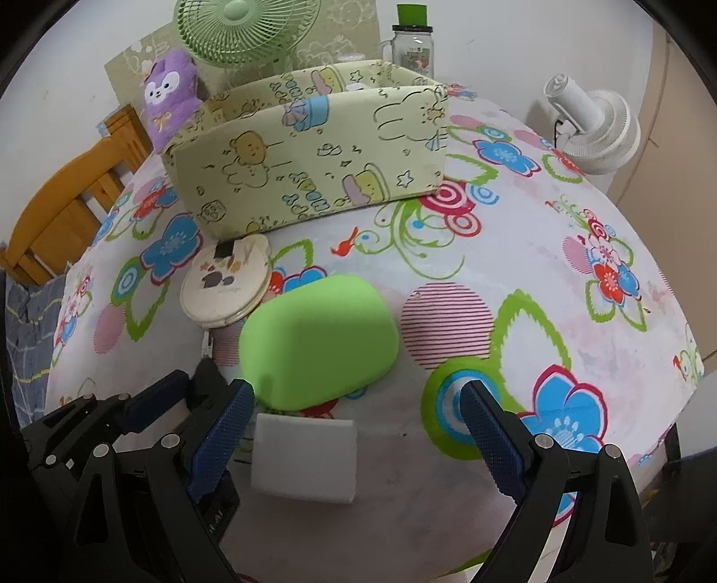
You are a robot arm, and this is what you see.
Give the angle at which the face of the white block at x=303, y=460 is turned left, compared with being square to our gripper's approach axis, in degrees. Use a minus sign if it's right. 5
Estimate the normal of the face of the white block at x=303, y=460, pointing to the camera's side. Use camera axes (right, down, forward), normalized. [-0.06, -0.54, -0.84]
